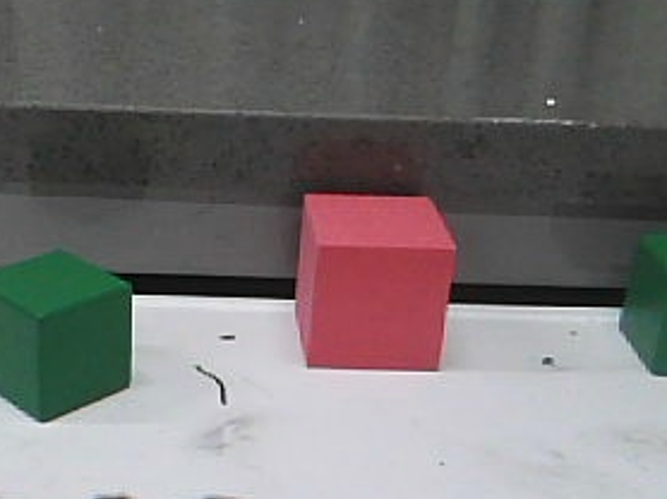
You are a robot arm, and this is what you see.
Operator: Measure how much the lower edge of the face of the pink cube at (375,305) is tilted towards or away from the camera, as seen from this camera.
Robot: Away by 28°.
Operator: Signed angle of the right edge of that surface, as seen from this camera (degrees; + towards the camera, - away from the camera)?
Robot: -8
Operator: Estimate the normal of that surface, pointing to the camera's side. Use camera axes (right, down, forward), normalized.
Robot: [0.09, 0.42, -0.90]
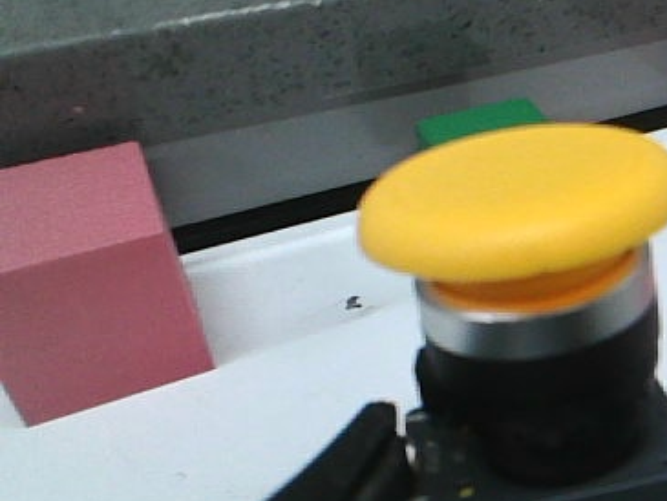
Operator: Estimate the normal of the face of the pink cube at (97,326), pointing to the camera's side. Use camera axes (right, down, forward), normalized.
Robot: [0.25, 0.57, -0.78]
